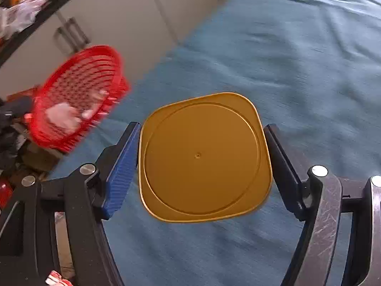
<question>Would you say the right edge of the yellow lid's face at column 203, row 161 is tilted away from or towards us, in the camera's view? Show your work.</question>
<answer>Normal (right, down, forward): (-0.26, -0.34, -0.90)
Result: Towards.</answer>
